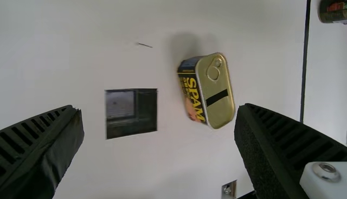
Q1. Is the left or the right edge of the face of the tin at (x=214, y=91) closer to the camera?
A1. left

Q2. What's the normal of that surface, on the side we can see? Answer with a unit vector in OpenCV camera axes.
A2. [0.43, 0.13, -0.89]

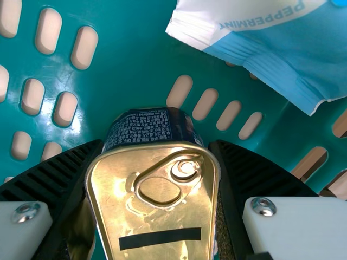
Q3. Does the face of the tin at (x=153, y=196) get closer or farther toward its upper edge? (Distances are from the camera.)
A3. closer

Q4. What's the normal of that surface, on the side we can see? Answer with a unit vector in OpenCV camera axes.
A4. [0.09, 0.37, -0.92]

